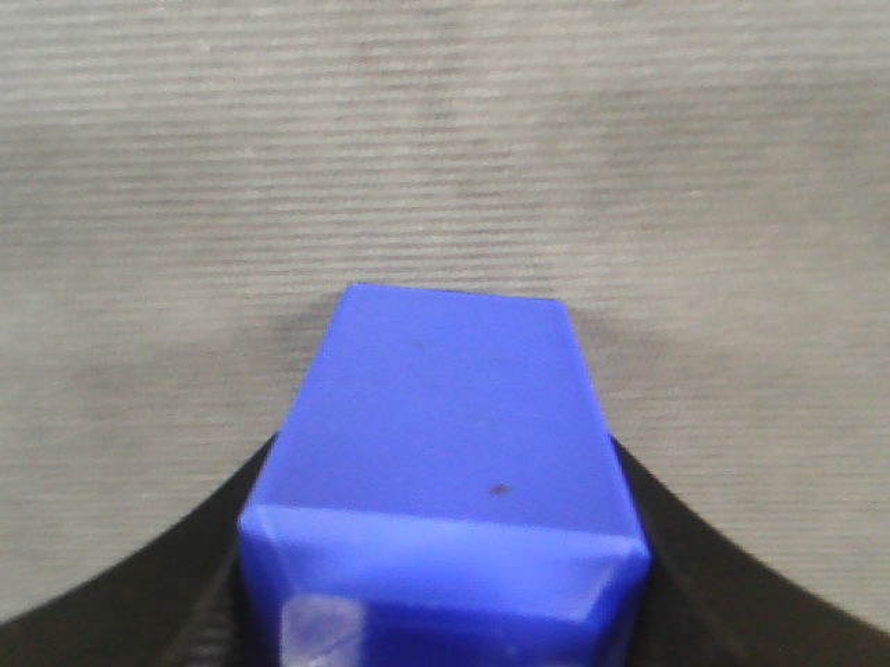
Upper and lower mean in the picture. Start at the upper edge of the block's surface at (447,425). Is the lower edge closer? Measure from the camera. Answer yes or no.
yes

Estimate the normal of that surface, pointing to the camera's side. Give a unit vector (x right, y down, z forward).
[0.07, -0.87, -0.49]

